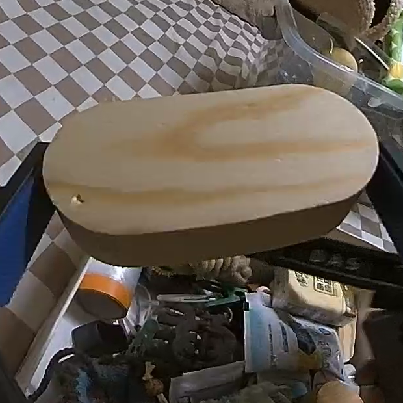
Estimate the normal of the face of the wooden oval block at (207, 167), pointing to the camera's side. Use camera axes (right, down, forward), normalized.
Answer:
[0.02, -0.46, -0.89]
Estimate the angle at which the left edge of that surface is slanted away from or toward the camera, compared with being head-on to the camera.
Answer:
Toward by 2°
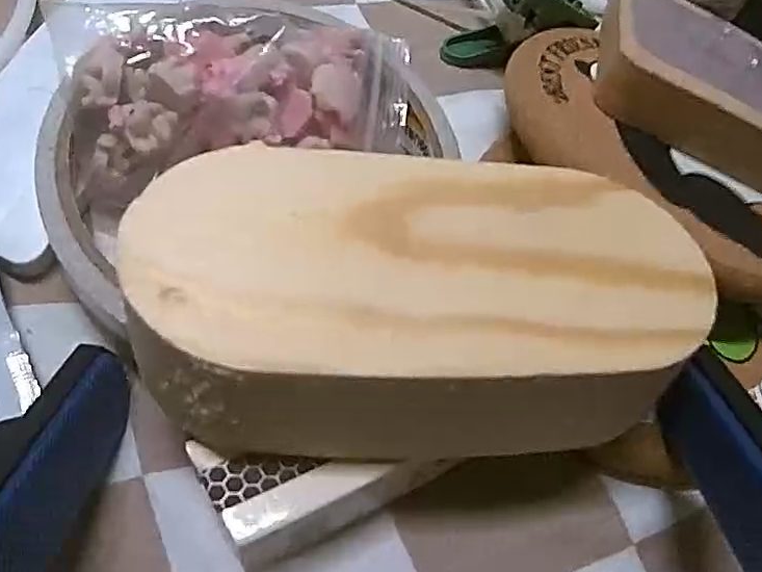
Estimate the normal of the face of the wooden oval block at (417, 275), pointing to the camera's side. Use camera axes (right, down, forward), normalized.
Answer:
[0.15, -0.58, -0.80]
